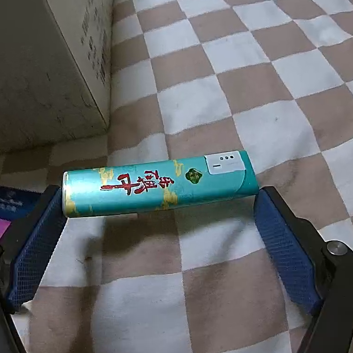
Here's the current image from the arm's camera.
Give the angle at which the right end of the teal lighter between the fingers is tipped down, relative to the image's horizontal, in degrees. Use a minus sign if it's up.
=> -8
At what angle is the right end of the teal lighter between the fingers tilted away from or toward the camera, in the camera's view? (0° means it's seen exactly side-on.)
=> away from the camera by 3 degrees
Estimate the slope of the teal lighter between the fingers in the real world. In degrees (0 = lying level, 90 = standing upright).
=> 11 degrees
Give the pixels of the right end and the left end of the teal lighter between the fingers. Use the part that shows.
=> (255, 169) and (61, 196)
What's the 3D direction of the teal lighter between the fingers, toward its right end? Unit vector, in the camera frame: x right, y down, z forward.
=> (0.98, -0.14, 0.11)
